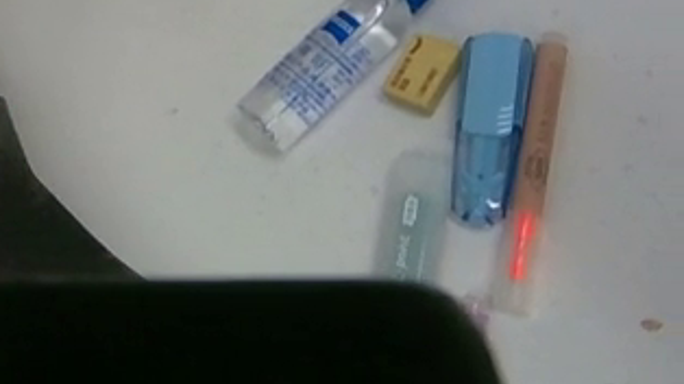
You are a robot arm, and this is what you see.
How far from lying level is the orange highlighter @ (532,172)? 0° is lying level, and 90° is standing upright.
3 degrees
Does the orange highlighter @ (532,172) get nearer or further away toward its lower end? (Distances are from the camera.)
nearer
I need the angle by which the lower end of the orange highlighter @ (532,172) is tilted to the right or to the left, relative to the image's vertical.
to the left by 10 degrees
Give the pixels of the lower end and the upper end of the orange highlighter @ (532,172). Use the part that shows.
(508,312) and (556,34)
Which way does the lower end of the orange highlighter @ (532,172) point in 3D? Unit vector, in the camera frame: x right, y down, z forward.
x=-0.24, y=0.95, z=-0.20
